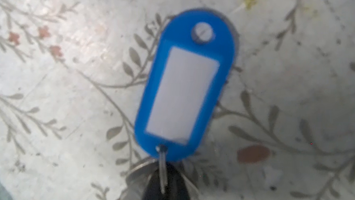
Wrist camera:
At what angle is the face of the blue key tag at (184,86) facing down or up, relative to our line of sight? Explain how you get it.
Normal (right, down, forward): (-0.05, 0.52, -0.85)
Result: 29° down
